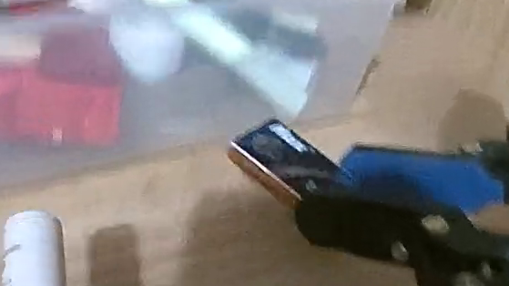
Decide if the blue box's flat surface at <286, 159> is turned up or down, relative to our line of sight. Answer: up
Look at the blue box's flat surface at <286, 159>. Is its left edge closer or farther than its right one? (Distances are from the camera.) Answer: closer
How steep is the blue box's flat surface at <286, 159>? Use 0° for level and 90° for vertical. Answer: 5 deg
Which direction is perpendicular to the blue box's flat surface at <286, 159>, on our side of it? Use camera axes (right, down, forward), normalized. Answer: x=0.21, y=-0.76, z=-0.61
